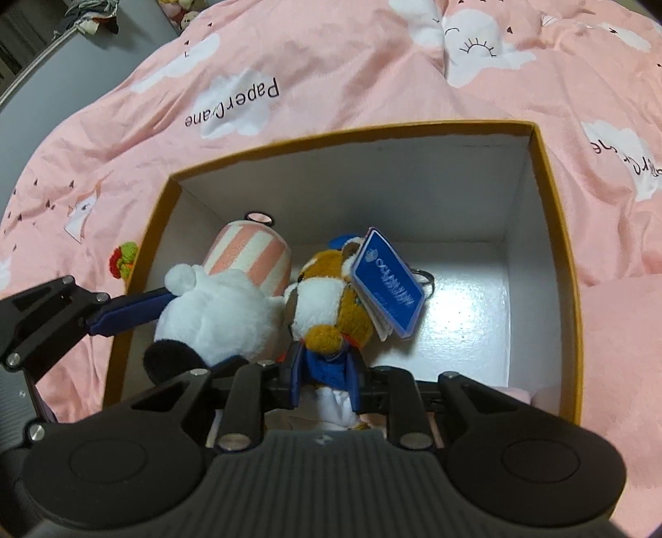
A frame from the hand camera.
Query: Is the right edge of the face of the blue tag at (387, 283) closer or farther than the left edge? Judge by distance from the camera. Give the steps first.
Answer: Normal (right, down, forward): [0.50, -0.06, -0.86]
Result: Farther
